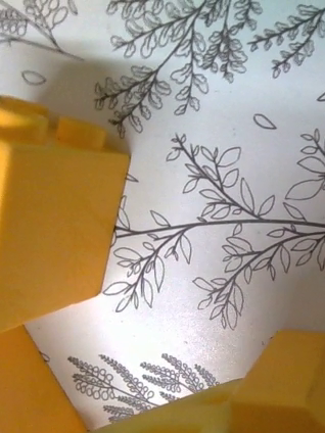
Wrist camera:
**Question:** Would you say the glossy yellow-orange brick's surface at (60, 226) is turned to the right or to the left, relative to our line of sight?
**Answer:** right

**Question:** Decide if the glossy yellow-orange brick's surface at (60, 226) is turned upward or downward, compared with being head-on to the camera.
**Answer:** down

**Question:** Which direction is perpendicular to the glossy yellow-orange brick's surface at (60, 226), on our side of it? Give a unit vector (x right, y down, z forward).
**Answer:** (0.81, 0.32, -0.49)

